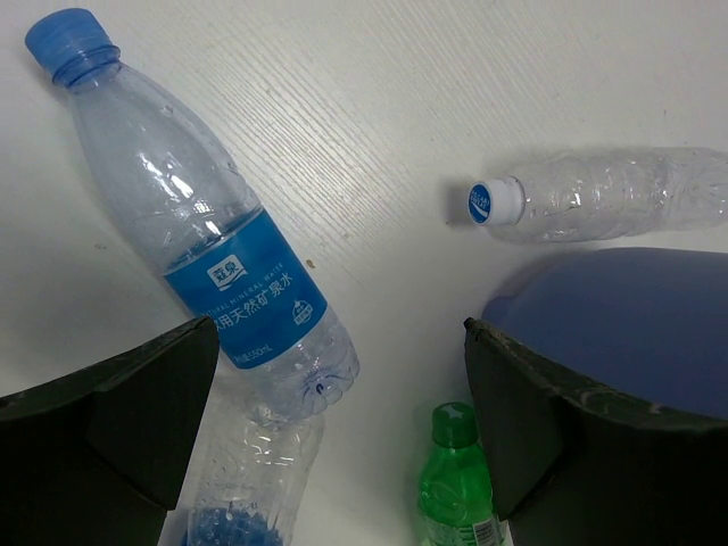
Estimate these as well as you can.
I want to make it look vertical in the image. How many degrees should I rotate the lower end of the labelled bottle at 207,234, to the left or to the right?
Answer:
Turn it left by 36°.
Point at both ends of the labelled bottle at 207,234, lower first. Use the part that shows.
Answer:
332,404 and 49,15
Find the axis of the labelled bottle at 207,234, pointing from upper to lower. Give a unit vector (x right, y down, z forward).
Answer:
(0.54, 0.82, 0.21)
